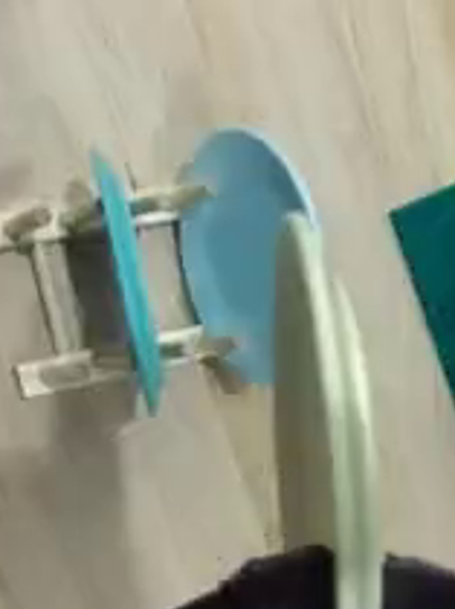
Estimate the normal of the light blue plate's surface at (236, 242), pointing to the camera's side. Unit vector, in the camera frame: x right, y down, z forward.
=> x=-0.82, y=0.17, z=-0.54
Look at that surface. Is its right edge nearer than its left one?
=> yes
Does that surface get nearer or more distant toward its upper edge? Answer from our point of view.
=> nearer
